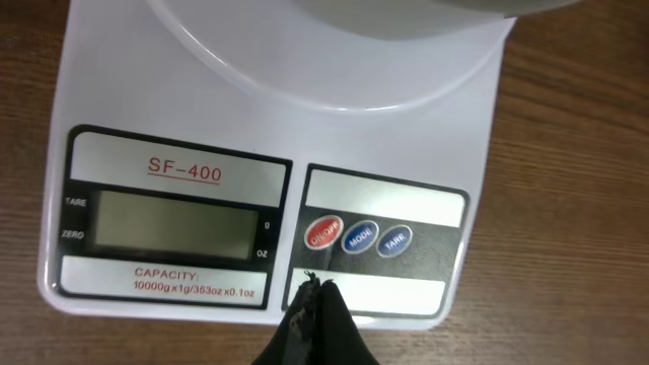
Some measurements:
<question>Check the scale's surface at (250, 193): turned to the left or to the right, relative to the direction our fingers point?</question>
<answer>to the right</answer>
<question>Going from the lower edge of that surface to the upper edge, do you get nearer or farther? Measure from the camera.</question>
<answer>nearer</answer>
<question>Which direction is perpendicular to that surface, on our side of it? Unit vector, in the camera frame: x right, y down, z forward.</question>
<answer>(0.23, 0.13, -0.97)</answer>
